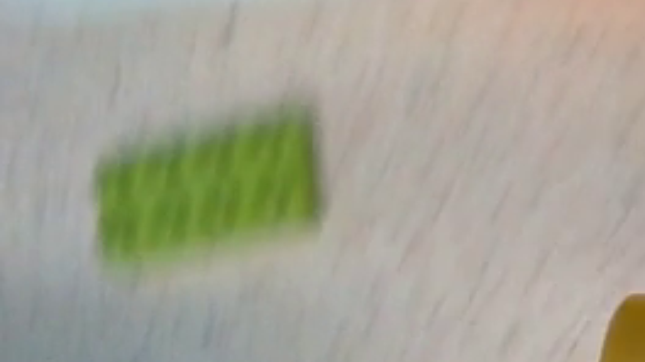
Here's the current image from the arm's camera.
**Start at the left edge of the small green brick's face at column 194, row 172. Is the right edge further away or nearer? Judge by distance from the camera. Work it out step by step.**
Normal (right, down, forward): x=-0.55, y=-0.18, z=-0.82
Result: nearer

